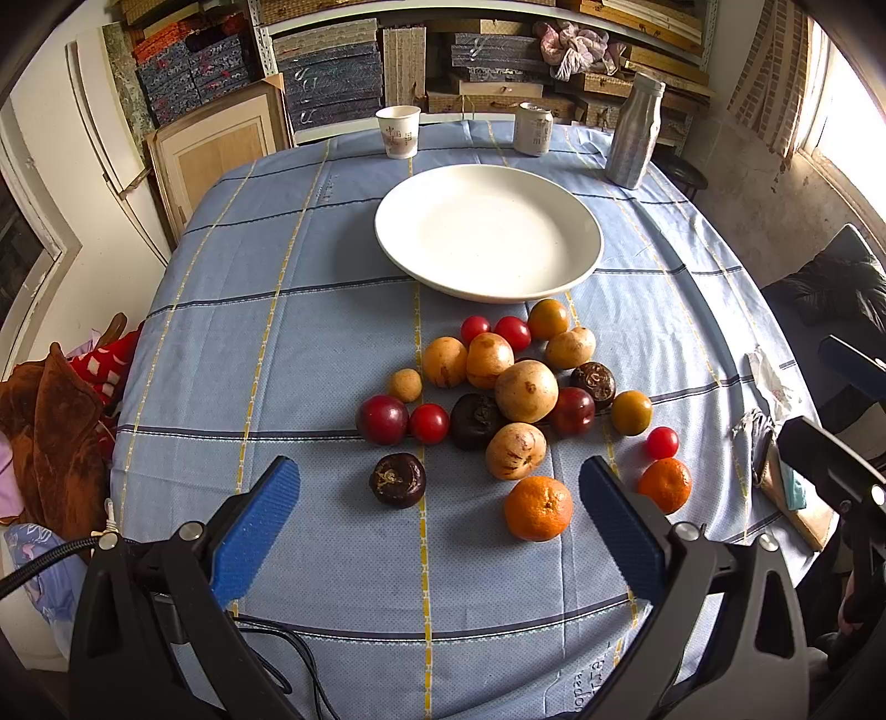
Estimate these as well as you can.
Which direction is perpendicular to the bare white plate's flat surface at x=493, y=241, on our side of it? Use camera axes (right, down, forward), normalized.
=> [0.00, -0.51, -0.86]
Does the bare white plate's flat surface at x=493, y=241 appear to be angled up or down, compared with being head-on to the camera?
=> Up.
